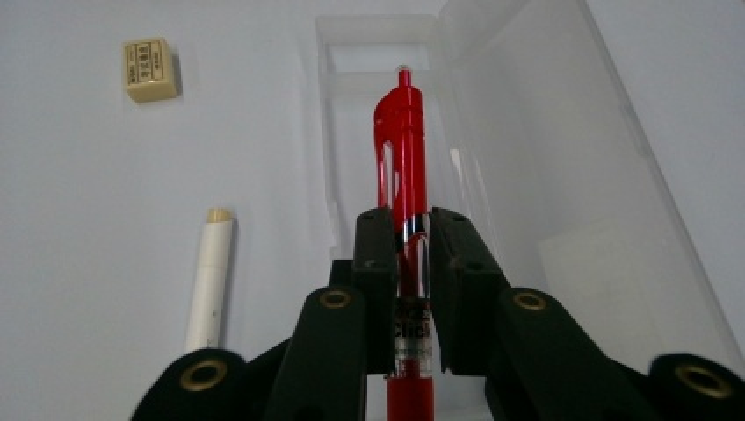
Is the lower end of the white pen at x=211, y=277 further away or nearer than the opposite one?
Nearer.
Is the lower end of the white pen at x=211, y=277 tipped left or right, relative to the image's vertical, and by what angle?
Left by 8°.
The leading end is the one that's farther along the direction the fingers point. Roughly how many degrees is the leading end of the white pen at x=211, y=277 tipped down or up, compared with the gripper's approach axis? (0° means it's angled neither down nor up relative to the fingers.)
Up by 52°.
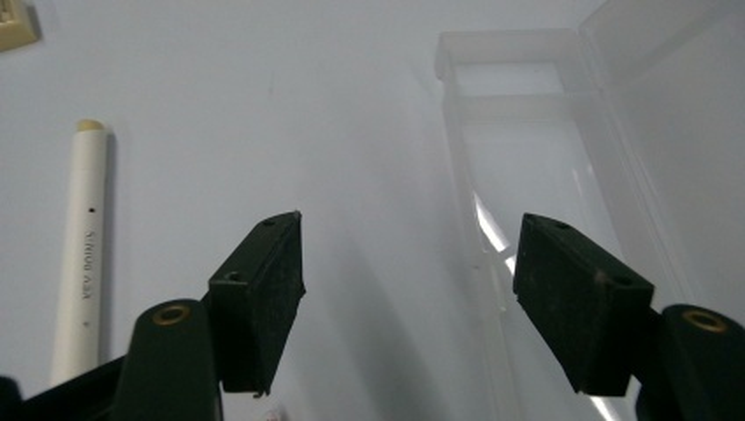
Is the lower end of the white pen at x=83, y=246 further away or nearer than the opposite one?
Nearer.
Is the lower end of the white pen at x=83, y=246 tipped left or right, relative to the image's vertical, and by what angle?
Left by 4°.
